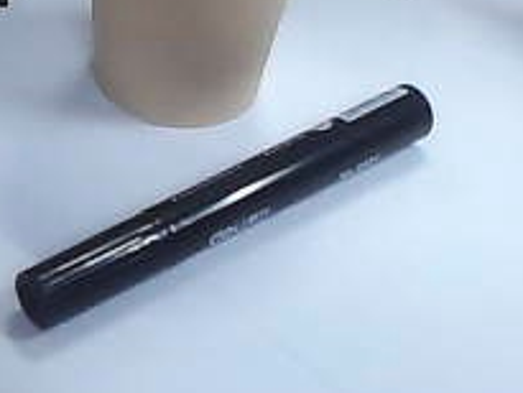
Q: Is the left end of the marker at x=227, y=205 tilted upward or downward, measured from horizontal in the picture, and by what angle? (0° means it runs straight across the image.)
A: down by 26 degrees
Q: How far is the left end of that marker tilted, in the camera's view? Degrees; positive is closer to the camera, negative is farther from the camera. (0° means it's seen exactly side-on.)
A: 34
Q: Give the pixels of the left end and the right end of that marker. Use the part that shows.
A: x=21, y=306 and x=429, y=106
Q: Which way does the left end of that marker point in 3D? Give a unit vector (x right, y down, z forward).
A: x=-0.74, y=0.37, z=-0.56
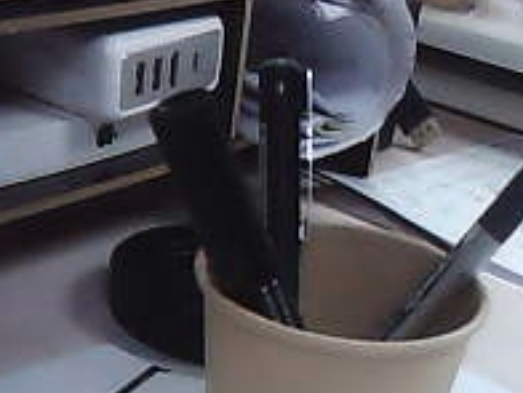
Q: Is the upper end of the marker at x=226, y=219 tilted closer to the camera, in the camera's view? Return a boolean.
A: true
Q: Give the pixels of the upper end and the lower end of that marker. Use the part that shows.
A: x=171, y=98 and x=278, y=333
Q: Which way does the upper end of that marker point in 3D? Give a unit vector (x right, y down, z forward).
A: x=-0.37, y=-0.84, z=-0.40
